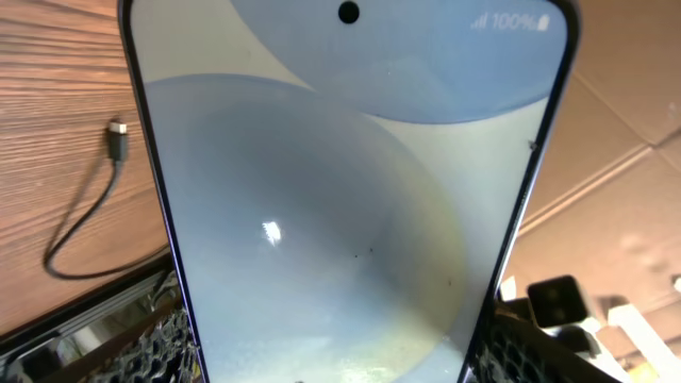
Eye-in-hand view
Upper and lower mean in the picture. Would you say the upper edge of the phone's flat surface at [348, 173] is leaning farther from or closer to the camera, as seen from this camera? closer
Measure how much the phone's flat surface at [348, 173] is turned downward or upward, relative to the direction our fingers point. 1 deg down
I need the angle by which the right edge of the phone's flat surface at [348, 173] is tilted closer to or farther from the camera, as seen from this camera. 1 deg closer
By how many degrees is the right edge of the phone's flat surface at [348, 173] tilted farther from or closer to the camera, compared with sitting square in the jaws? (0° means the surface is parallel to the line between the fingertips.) 2 deg closer
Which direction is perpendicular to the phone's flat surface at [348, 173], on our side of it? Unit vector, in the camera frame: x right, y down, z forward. x=-0.04, y=0.45, z=-0.89
